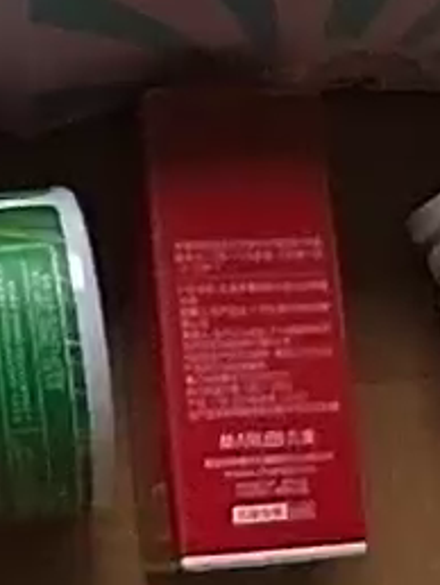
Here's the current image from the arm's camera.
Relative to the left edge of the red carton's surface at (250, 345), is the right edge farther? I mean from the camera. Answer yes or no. Yes
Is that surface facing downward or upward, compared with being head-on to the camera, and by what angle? Up by 13°
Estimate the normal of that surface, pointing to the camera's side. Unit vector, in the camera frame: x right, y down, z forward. [0.21, -0.25, -0.94]
